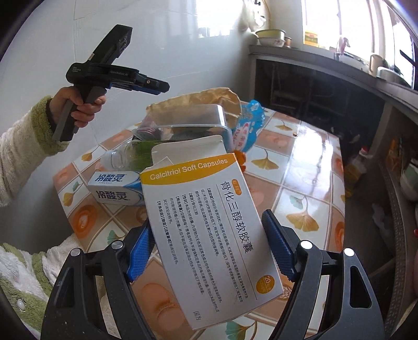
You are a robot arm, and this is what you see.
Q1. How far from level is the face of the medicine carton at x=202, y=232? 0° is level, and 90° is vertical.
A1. 23°

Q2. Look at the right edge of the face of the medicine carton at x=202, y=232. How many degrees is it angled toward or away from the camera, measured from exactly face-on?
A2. 1° away from the camera

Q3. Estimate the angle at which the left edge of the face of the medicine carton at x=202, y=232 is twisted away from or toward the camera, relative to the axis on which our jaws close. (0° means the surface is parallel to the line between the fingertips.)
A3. 4° toward the camera

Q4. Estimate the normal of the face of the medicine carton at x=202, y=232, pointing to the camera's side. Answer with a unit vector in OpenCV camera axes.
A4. [0.06, -0.47, -0.88]

